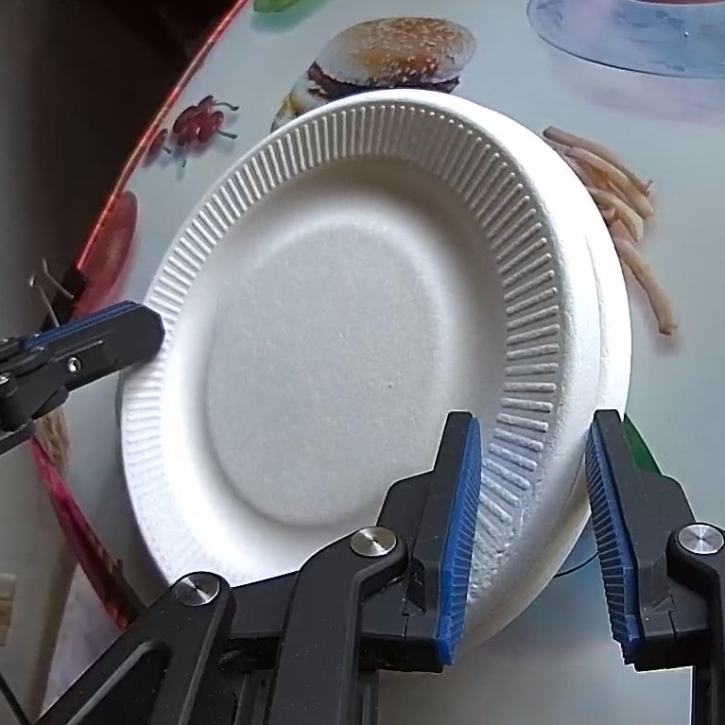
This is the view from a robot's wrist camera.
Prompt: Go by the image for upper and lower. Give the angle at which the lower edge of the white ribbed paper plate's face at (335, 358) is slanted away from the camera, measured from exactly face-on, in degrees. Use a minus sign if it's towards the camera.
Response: -15

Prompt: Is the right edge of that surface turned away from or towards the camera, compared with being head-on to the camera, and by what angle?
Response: Towards by 40 deg

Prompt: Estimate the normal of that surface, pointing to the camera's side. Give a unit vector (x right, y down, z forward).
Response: x=-0.59, y=-0.19, z=-0.78

